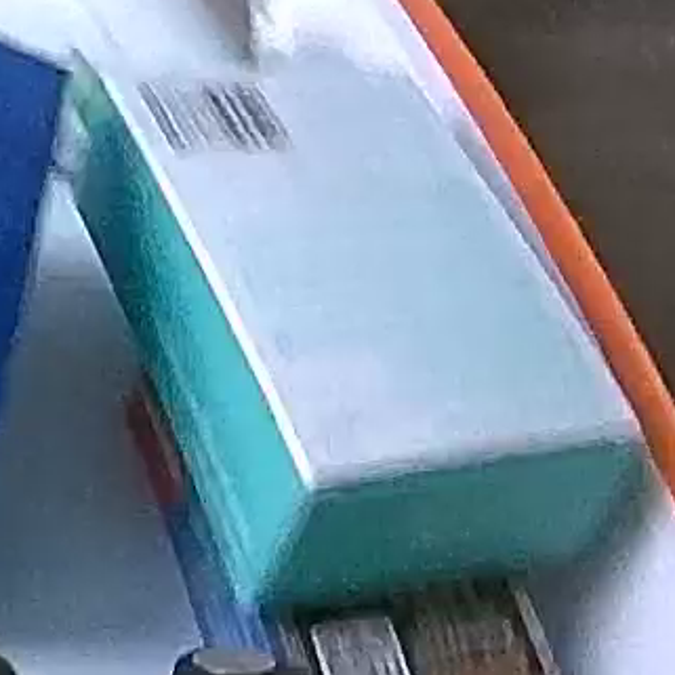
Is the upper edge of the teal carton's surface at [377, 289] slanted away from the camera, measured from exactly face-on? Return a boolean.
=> true
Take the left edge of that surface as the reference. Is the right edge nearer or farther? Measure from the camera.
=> farther
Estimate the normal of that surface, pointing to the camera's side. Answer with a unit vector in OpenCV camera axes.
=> x=0.32, y=-0.71, z=-0.63
